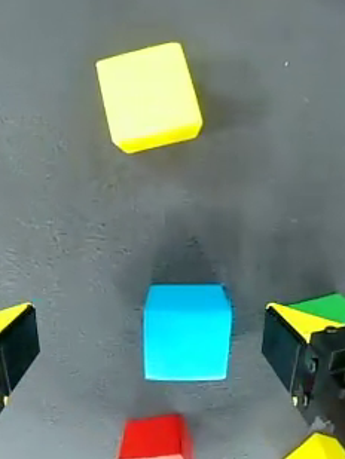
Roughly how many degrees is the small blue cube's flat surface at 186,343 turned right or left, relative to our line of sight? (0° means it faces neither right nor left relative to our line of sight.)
0 deg

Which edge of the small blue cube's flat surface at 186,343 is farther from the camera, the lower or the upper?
the lower edge

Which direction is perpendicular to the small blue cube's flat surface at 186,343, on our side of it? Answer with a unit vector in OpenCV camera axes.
(-0.04, 0.09, -1.00)

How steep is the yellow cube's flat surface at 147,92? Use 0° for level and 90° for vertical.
1 deg

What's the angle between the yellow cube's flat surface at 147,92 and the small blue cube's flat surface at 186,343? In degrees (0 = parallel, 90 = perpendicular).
2 deg

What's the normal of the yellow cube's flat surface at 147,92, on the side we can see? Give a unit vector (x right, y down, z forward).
(-0.02, 0.12, -0.99)

